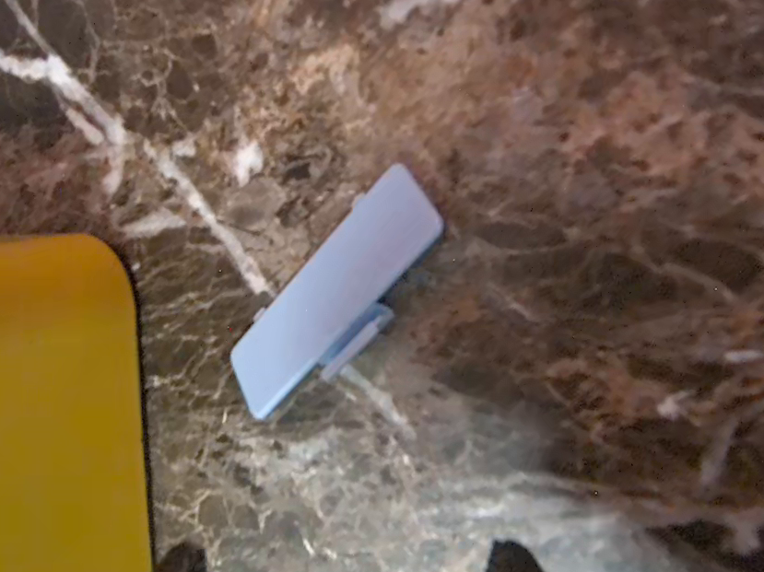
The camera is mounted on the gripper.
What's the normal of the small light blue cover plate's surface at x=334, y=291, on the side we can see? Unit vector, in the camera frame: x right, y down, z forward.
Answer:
x=-0.44, y=0.06, z=-0.90
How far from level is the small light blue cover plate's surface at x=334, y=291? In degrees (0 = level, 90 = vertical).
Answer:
5°.
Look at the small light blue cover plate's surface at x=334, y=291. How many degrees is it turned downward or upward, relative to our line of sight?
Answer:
5° downward.
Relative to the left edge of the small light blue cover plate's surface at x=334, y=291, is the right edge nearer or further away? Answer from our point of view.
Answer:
Nearer.
